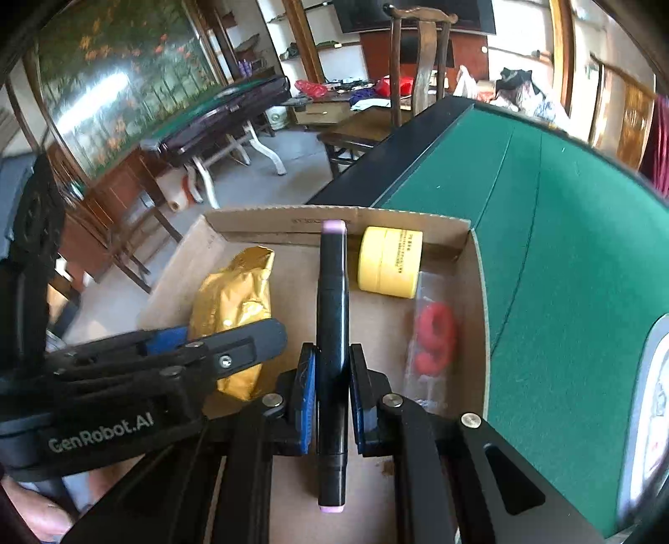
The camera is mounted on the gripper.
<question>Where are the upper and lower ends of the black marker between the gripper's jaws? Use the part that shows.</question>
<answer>(333, 221) and (331, 512)</answer>
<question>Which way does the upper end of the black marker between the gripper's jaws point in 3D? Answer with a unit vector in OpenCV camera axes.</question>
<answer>[0.00, -0.94, 0.34]</answer>
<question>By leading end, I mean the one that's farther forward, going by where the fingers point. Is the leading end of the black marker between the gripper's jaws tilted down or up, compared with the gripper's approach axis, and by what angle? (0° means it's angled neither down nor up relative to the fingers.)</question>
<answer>up by 58°</answer>
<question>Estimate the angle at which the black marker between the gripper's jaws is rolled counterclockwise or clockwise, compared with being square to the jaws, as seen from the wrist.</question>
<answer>0°</answer>
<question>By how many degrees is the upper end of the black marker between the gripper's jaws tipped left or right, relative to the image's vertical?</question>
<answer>0°</answer>
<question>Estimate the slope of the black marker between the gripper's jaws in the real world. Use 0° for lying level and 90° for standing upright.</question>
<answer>16°</answer>
